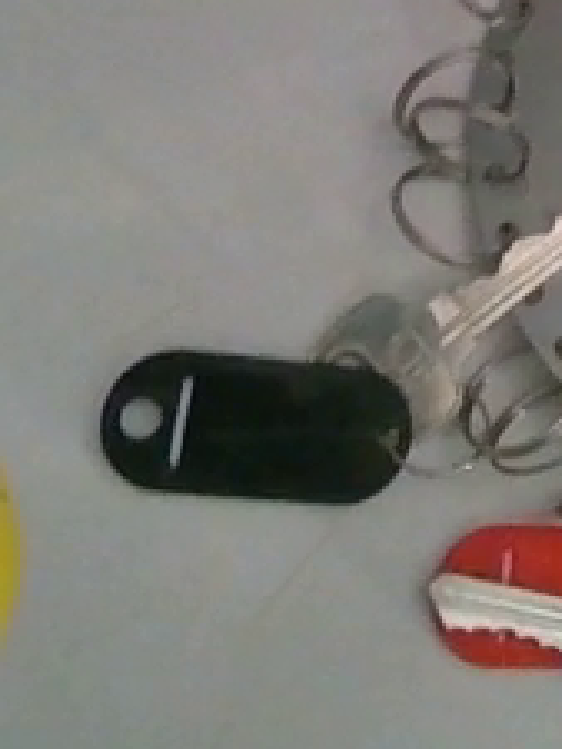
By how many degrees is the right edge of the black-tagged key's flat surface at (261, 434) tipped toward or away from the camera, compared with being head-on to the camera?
5° away
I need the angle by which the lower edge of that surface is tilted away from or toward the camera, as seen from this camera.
3° toward
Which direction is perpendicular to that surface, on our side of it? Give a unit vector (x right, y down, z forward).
[0.10, -0.08, -0.99]
